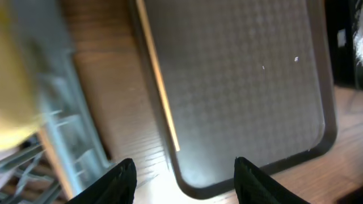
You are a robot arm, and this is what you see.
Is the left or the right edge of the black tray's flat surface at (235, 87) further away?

Right.

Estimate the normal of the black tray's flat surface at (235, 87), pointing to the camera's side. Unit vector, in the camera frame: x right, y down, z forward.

(0.20, 0.07, -0.98)

